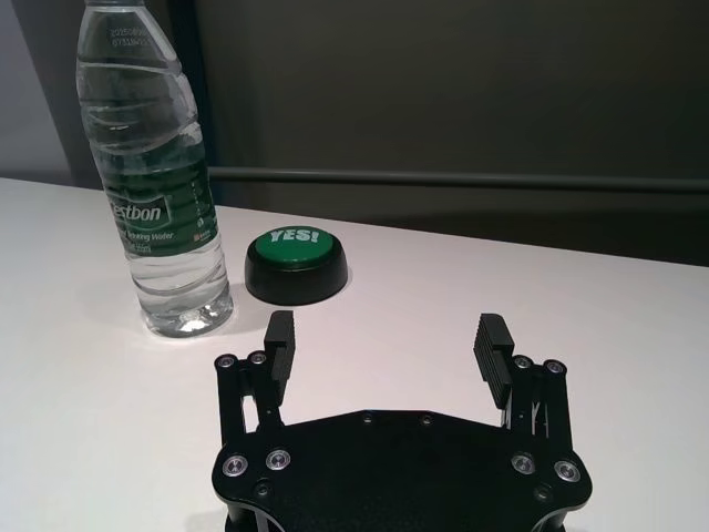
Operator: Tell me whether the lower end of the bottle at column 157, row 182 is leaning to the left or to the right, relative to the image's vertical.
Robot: To the right.
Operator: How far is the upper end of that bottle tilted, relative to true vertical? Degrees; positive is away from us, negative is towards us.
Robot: 2
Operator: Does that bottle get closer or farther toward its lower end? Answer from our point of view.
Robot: Farther.
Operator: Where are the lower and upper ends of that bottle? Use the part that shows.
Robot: column 193, row 335 and column 114, row 0
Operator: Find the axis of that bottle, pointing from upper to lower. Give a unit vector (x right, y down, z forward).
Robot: (0.02, 0.88, 0.47)
